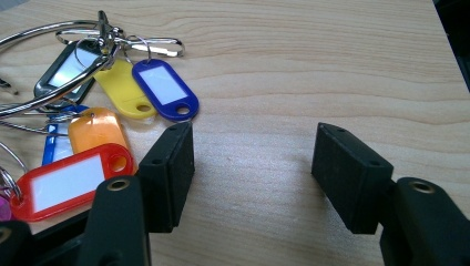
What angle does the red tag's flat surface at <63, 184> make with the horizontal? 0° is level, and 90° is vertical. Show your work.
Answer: Normal (right, down, forward): x=0.04, y=-0.36, z=-0.93
Up: x=0.01, y=-0.47, z=-0.88
Result: 7°
